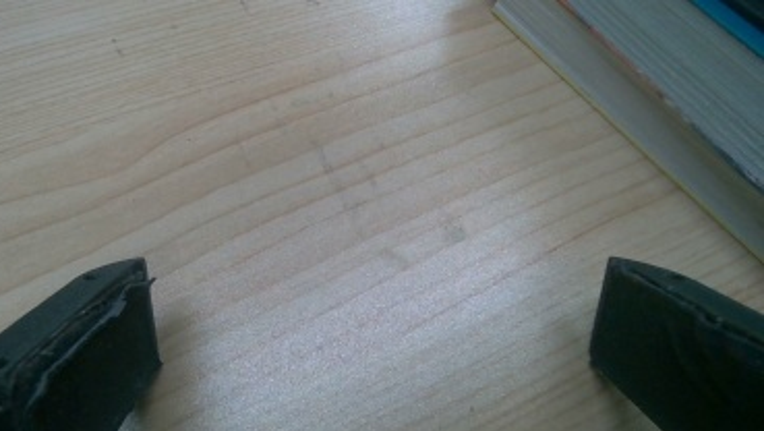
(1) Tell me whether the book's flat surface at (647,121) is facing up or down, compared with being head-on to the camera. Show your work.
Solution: Normal (right, down, forward): x=-0.85, y=0.46, z=-0.24
Result: down
